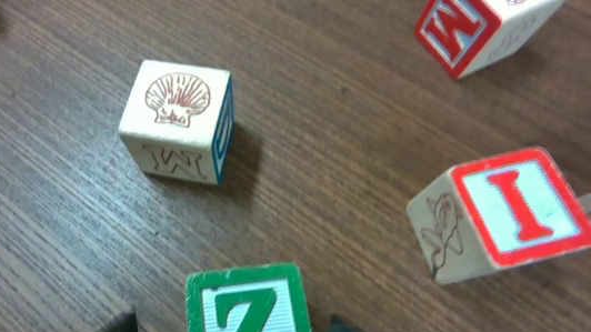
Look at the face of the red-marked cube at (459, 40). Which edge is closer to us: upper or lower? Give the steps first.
Normal (right, down, forward): [-0.83, 0.42, -0.36]
Result: Upper
